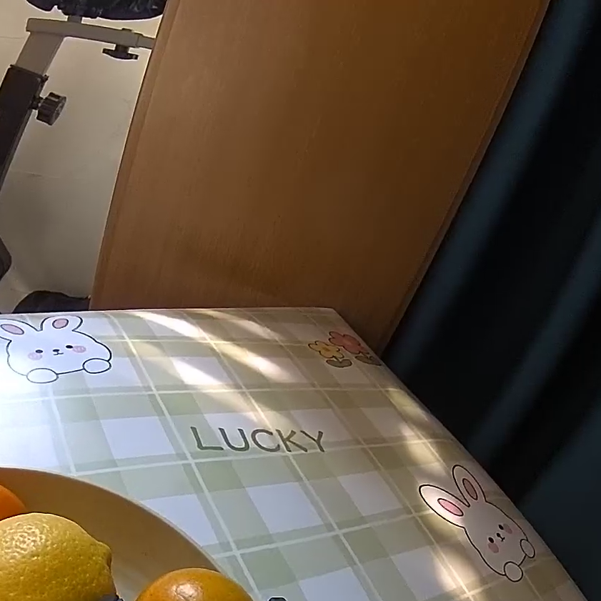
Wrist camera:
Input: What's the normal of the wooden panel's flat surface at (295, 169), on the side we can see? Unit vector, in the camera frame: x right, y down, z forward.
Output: x=0.07, y=0.43, z=-0.90
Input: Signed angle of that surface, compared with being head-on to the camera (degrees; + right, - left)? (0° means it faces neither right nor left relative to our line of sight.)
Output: 5
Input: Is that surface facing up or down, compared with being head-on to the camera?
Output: Down.
